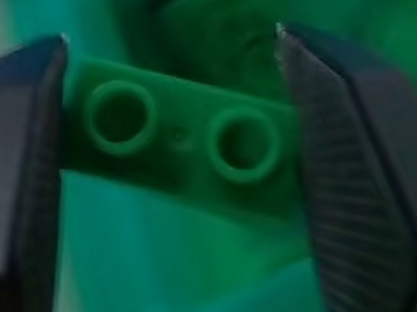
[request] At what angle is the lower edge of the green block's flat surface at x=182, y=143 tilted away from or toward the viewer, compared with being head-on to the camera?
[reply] Away by 11 deg.
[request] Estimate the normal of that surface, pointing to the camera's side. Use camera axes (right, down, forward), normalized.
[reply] [0.01, 0.20, -0.98]
